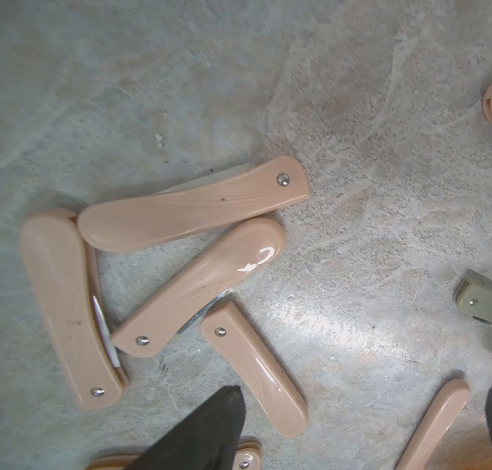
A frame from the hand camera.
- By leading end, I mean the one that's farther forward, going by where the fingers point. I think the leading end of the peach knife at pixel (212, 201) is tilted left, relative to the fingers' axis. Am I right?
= no
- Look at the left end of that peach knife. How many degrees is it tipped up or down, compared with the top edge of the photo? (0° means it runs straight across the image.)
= down by 18 degrees
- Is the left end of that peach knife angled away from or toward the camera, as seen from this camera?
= away
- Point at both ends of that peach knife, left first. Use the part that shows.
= (86, 243) and (304, 171)
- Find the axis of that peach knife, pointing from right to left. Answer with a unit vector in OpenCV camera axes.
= (-0.91, 0.34, 0.23)
